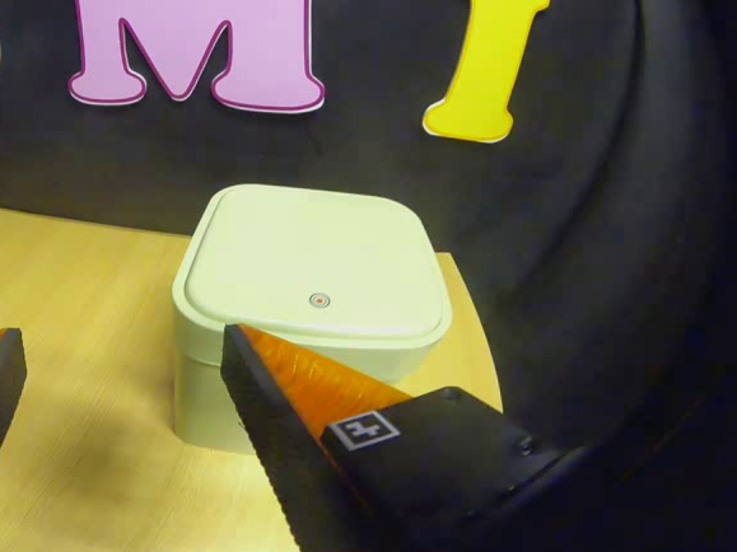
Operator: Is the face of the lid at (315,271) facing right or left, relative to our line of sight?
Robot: Right
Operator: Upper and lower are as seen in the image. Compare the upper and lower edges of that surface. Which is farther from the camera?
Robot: The upper edge
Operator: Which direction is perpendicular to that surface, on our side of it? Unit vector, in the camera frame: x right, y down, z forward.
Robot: x=0.25, y=-0.72, z=-0.65
